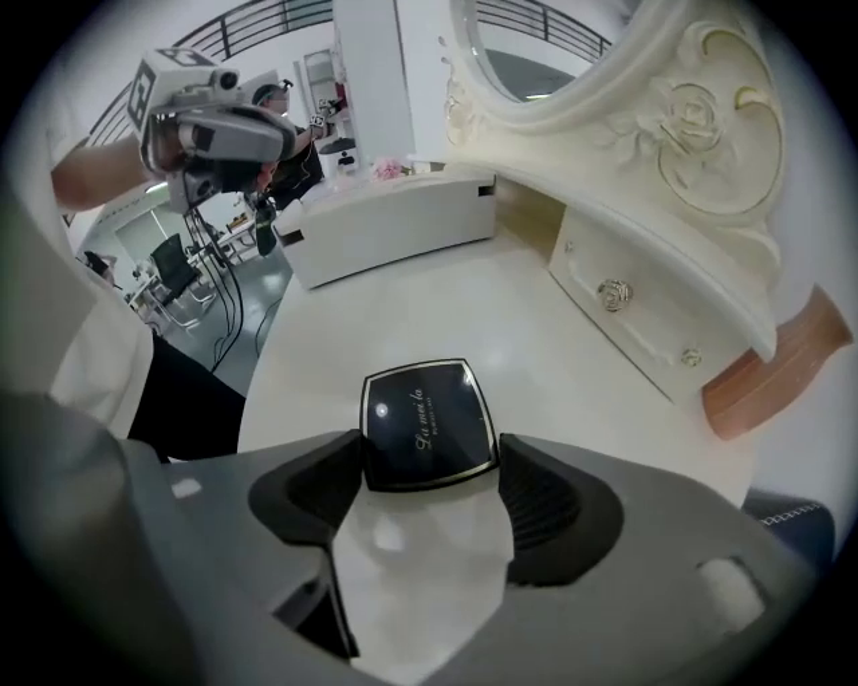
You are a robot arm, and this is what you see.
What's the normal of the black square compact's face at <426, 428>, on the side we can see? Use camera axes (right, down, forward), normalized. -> x=-0.08, y=-0.60, z=-0.80
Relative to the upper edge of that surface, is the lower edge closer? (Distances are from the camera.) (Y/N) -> Y
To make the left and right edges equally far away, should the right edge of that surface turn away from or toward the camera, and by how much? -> turn it away from the camera by 5 deg
